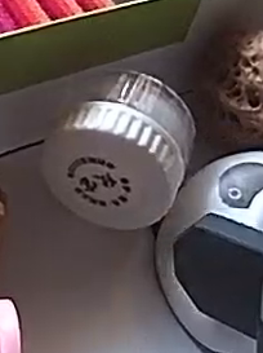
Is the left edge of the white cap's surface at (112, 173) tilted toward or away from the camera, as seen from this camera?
away
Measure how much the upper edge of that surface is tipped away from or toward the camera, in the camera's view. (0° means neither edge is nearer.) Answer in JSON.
{"direction": "toward", "degrees": 45}
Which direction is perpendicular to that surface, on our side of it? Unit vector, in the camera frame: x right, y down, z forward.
[-0.29, 0.68, -0.68]
